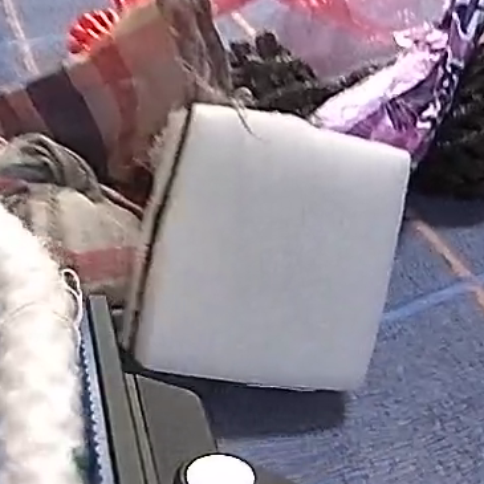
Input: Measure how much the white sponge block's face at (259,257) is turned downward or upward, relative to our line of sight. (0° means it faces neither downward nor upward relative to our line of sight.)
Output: Down by 9°.
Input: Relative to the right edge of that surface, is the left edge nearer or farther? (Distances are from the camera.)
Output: Nearer.
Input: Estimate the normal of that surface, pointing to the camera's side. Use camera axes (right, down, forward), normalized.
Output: (0.30, 0.12, -0.95)
